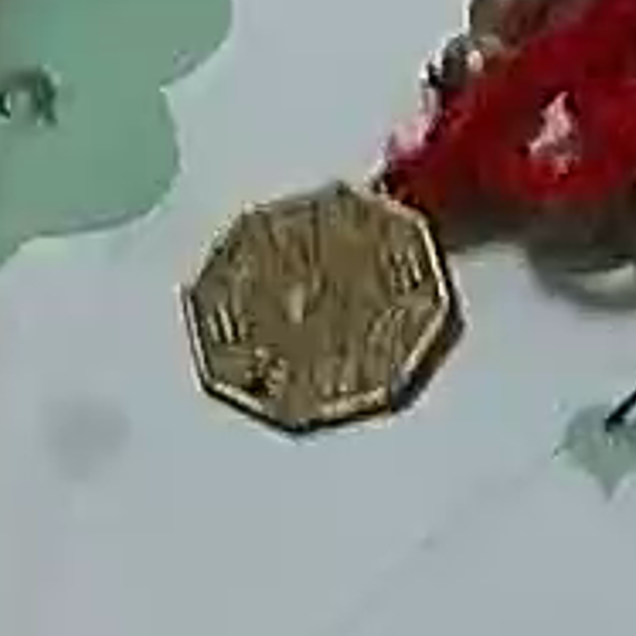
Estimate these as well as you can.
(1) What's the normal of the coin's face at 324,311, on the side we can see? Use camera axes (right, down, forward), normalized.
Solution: [-0.21, -0.53, -0.82]
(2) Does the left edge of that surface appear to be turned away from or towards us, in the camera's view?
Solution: away
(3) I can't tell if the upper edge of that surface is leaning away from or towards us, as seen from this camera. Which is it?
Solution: away
